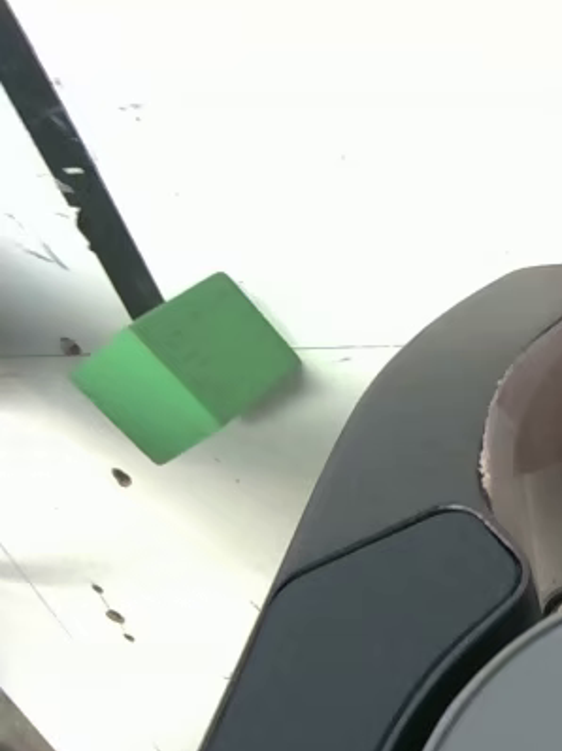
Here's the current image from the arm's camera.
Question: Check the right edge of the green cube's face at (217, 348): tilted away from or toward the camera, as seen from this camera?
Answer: away from the camera

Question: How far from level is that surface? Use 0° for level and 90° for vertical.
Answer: 90°

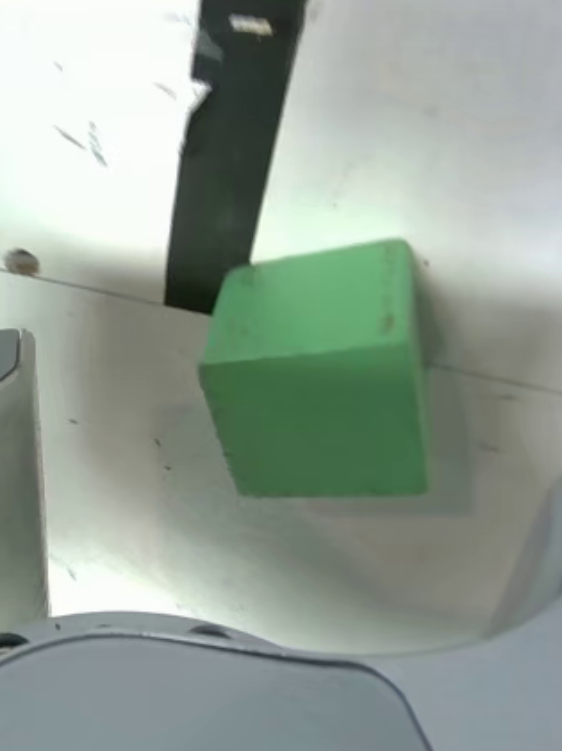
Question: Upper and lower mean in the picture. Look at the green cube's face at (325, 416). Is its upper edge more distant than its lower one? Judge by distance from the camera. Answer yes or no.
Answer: no

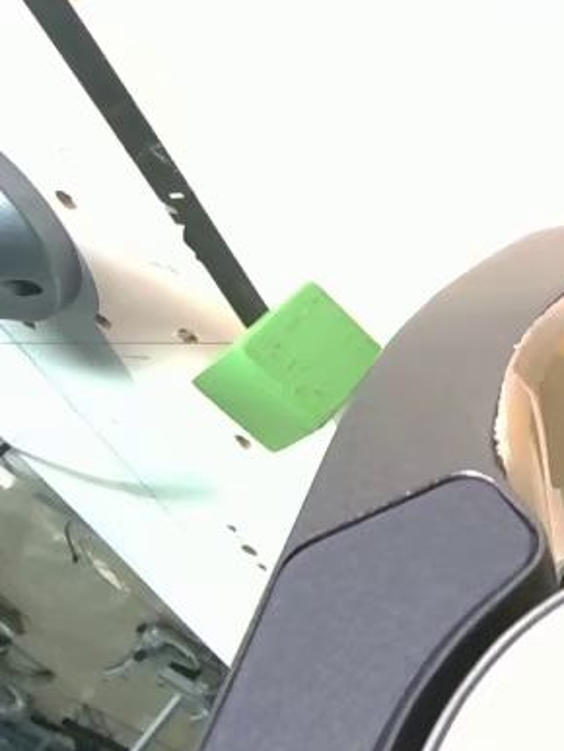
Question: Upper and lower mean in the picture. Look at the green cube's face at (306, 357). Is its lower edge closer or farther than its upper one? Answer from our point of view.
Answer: closer

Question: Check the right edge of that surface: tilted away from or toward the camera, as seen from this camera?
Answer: away from the camera

